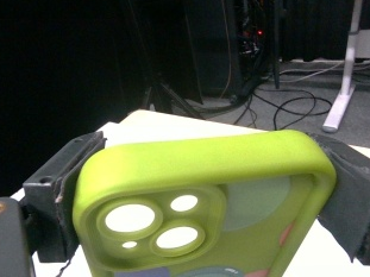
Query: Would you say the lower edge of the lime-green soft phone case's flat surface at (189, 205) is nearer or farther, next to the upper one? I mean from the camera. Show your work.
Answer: Normal (right, down, forward): (0.19, 0.57, -0.80)
Result: Farther
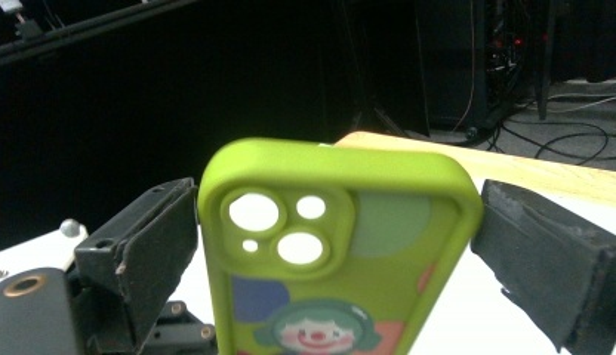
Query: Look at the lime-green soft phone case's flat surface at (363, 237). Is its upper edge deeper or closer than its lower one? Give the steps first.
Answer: Normal (right, down, forward): (0.00, 0.58, -0.81)
Result: Closer
